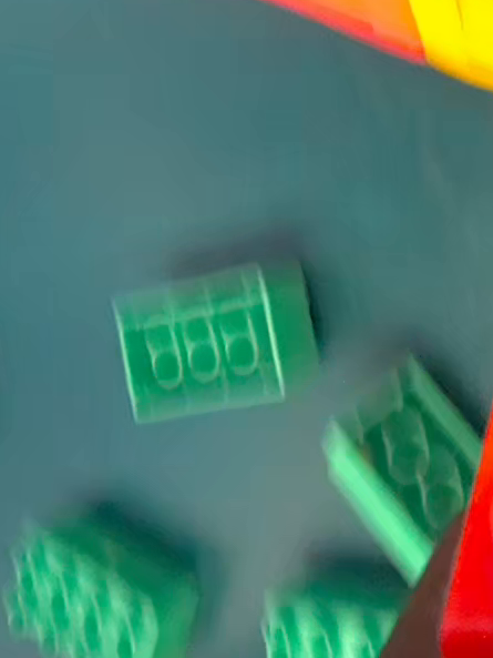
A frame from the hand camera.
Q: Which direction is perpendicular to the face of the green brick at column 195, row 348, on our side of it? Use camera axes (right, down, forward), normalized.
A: [-0.61, 0.24, -0.75]
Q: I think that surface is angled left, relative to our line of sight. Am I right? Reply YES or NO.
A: YES
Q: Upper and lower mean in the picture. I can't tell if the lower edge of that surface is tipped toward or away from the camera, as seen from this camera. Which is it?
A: Away from the camera
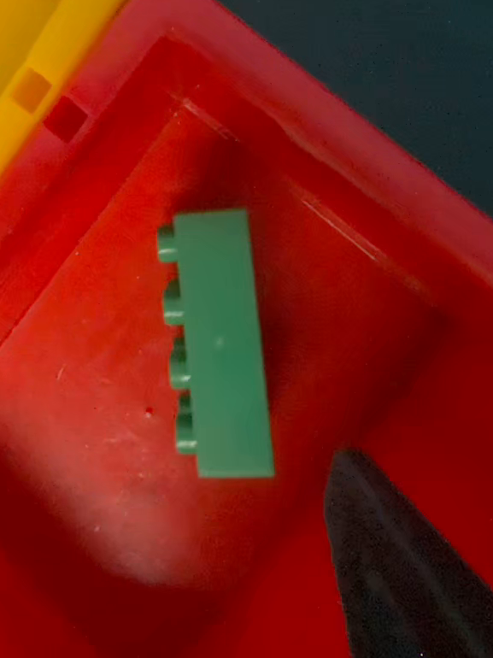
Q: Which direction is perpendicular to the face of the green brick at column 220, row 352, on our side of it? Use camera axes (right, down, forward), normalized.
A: [0.09, 0.14, -0.99]
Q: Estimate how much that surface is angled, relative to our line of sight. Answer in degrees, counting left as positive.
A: -3
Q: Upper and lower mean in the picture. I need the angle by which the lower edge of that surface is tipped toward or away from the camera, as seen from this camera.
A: Away from the camera by 10°
